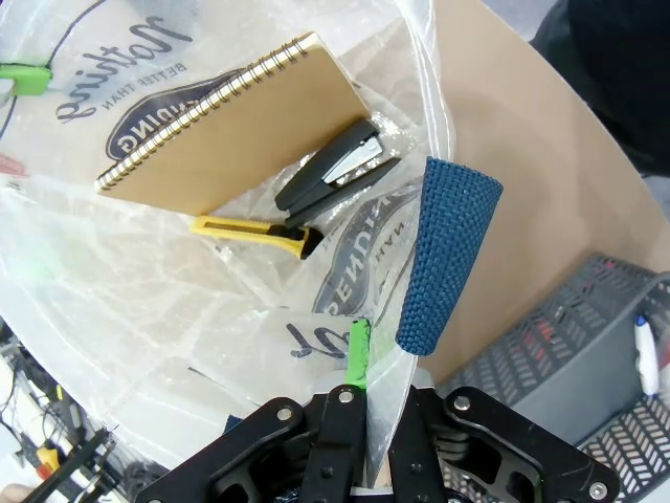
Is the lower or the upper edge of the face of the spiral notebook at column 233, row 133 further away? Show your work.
Normal (right, down, forward): x=0.35, y=0.92, z=-0.16
Result: Lower.

